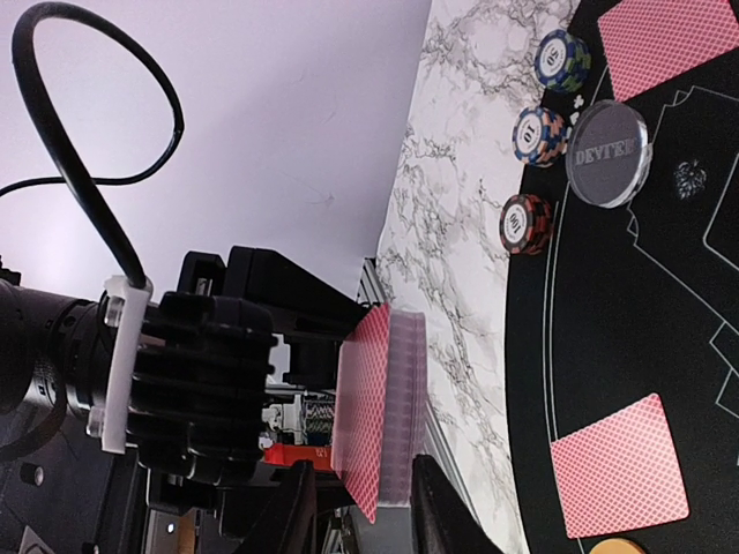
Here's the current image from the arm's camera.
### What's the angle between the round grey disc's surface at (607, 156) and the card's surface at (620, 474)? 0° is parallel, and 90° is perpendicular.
1 degree

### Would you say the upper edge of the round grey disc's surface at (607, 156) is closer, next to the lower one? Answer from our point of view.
no

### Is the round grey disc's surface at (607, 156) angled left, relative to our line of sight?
yes

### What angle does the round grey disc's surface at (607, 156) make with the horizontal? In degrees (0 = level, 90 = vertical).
1 degree

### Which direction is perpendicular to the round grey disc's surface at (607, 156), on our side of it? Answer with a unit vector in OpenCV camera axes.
(-0.96, -0.07, -0.27)

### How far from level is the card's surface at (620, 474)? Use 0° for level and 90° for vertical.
0 degrees

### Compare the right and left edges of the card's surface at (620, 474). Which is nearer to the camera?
right

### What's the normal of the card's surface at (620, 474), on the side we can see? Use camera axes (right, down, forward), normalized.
(-0.96, -0.08, -0.26)

